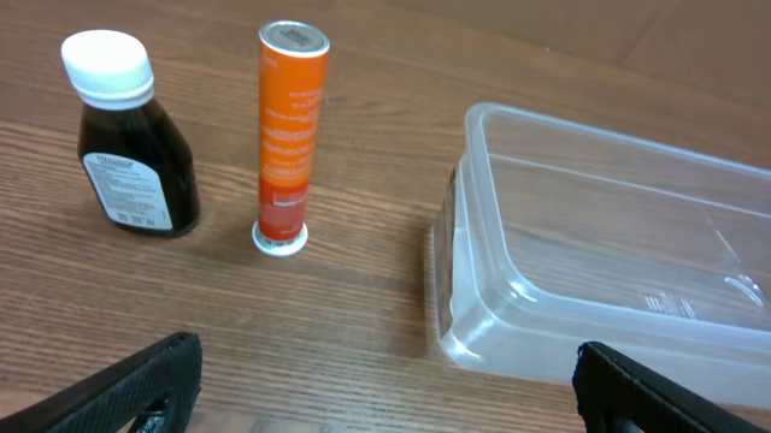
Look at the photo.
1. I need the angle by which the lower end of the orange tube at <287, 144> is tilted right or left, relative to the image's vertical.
Left by 4°
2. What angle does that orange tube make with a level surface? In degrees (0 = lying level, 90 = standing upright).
89°
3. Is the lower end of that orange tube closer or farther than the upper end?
Farther
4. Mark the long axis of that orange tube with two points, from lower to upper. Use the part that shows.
<279, 255> and <296, 22>
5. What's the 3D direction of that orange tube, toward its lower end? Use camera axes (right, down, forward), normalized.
(-0.24, 0.63, 0.74)
